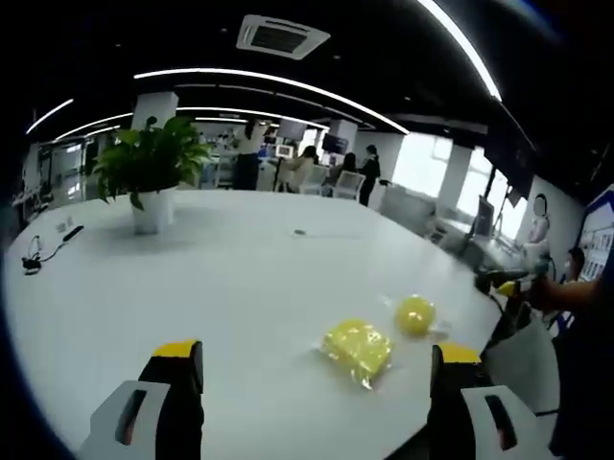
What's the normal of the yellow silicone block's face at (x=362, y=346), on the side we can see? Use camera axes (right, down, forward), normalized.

x=0.21, y=-0.88, z=-0.42

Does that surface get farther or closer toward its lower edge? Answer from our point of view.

closer

